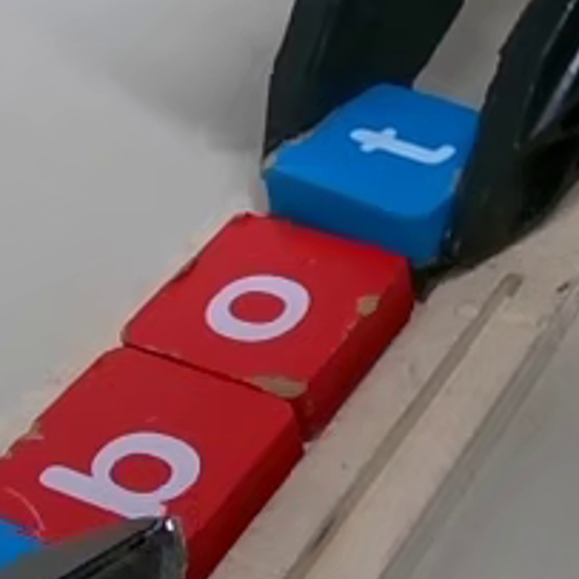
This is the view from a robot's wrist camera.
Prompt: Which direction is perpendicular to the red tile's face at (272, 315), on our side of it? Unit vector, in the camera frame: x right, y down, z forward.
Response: [-0.14, -0.79, -0.60]

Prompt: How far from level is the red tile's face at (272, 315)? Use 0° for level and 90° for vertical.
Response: 1 degree

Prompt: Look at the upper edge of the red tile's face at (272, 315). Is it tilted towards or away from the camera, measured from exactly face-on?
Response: Away

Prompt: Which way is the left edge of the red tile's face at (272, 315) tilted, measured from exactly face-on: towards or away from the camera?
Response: Away

